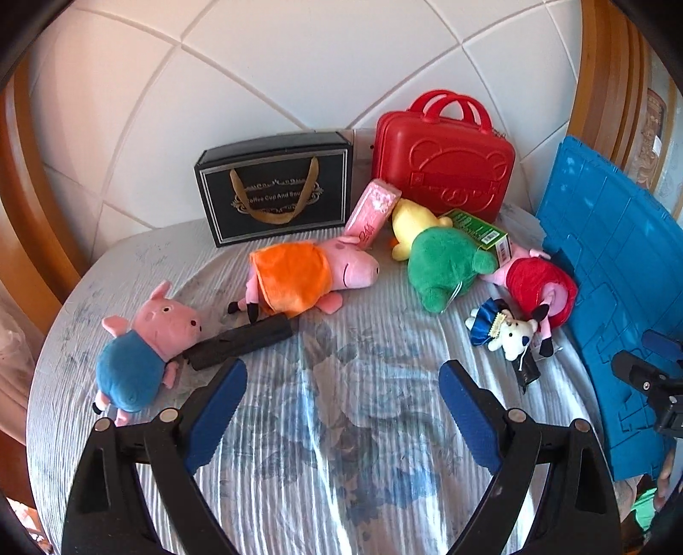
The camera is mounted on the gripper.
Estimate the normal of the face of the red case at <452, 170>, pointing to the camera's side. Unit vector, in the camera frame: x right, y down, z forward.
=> x=0.11, y=0.66, z=-0.74
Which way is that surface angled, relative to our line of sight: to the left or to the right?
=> right
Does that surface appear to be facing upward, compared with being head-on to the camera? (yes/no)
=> no
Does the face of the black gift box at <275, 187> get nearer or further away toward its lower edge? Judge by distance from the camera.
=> further away
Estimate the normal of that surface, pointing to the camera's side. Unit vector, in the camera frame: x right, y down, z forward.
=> x=0.26, y=0.68, z=-0.69
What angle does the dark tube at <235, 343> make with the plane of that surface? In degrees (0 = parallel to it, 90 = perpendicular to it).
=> 13°
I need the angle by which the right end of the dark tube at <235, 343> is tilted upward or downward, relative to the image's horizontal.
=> up by 20°
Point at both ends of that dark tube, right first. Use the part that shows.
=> <295, 320> and <175, 365>
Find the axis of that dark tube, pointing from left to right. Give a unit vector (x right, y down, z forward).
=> x=0.88, y=-0.31, z=0.36
